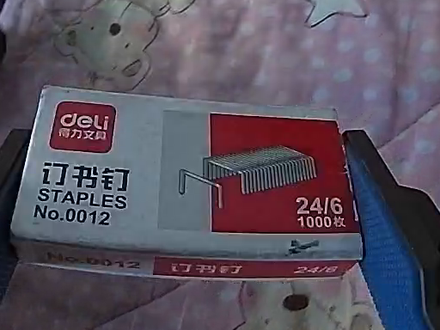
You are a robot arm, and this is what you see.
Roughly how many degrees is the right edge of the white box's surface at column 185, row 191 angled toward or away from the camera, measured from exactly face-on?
5 deg away
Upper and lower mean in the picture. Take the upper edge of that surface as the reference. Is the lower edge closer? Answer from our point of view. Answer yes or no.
yes
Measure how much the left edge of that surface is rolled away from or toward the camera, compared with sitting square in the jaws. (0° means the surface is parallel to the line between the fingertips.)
4 deg toward
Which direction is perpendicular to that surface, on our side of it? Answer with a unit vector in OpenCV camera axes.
[0.13, -0.51, -0.85]
